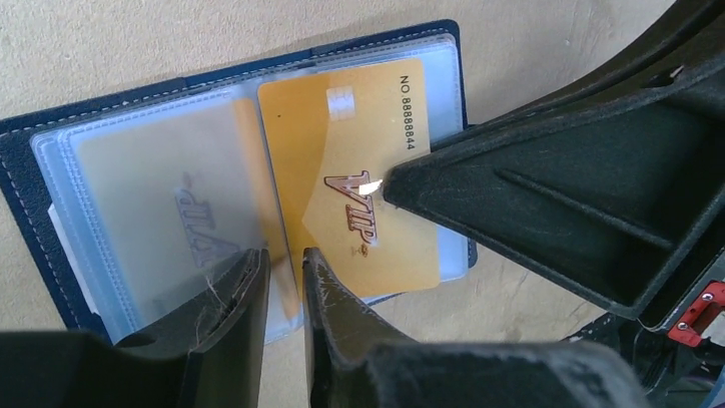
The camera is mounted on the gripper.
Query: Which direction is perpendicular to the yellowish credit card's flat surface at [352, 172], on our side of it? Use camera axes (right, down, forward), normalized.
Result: (0.16, 0.32, -0.93)
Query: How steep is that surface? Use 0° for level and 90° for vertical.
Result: 22 degrees
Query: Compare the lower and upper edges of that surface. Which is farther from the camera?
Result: The lower edge
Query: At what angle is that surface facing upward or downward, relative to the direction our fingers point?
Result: Upward by 32 degrees
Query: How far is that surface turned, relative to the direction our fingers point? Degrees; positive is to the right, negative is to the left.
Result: 2
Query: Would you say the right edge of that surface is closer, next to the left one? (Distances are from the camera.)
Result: Nope
